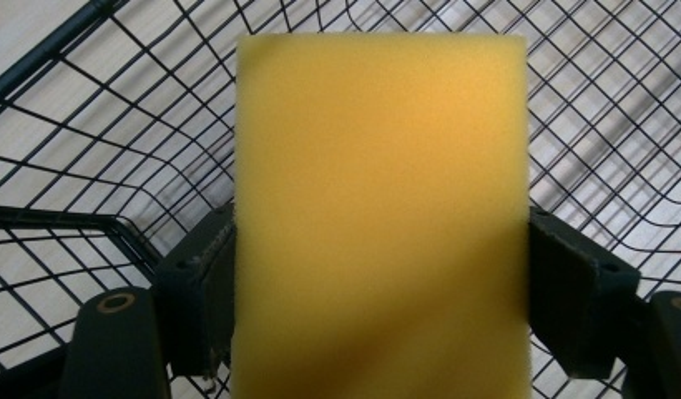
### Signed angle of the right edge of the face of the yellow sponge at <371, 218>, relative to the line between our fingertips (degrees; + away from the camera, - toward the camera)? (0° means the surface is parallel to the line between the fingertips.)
0

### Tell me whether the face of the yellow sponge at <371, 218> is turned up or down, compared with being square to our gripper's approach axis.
up

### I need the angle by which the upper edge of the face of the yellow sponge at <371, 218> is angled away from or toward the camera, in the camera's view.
toward by 4°

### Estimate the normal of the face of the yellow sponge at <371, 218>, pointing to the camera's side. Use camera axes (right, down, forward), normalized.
[0.00, 0.02, -1.00]

